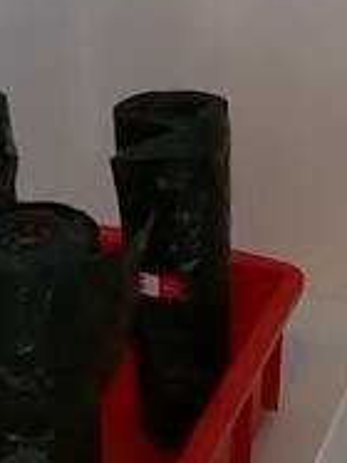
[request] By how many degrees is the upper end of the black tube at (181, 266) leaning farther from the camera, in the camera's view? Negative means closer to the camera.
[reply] -31
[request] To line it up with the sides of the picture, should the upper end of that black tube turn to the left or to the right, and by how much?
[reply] Turn it 3° to the right
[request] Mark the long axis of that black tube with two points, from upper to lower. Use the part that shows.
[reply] (172, 91) and (190, 446)
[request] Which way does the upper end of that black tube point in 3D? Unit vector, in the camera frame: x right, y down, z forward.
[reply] x=-0.05, y=-0.89, z=-0.46
